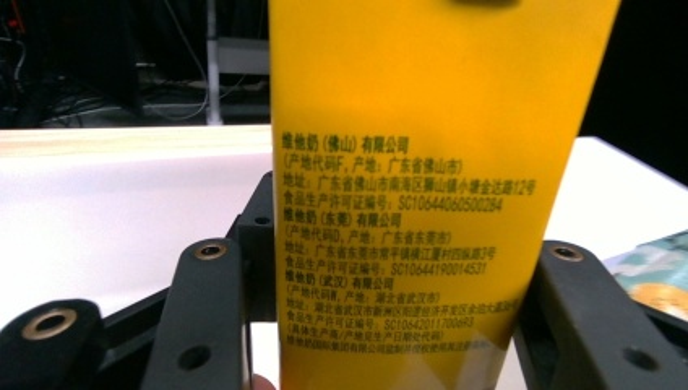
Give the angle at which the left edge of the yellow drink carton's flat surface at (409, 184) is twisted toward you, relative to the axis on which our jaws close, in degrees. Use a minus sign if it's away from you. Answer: 1
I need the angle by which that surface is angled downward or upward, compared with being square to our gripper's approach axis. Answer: 5° downward
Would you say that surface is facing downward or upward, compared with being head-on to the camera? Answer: downward
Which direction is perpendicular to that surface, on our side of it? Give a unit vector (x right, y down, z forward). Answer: [0.01, 0.38, -0.93]
